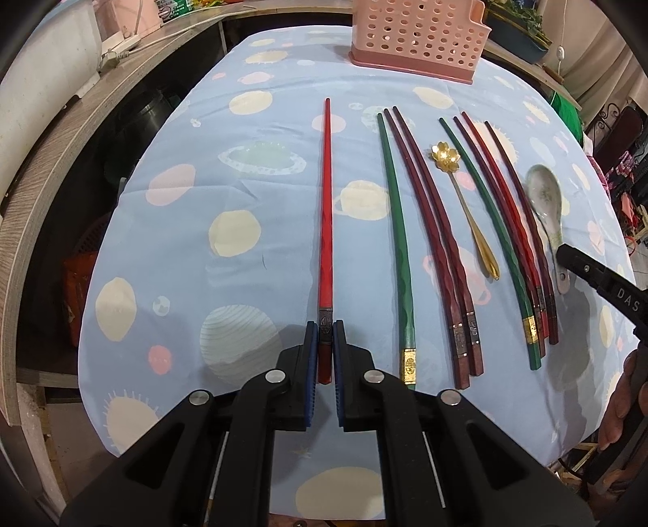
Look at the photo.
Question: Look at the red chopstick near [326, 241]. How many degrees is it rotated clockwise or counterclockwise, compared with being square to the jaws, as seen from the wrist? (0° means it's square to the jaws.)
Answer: clockwise by 1°

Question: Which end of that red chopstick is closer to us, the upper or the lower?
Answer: lower

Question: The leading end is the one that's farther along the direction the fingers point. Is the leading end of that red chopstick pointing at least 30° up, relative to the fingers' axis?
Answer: yes

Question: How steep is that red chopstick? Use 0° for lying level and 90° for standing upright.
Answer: 2°

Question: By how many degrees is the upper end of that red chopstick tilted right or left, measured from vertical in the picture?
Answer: right by 1°

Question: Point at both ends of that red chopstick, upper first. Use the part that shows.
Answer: [327, 98] and [324, 384]

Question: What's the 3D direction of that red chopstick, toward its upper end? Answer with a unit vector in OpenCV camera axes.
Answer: x=0.01, y=-0.92, z=0.39

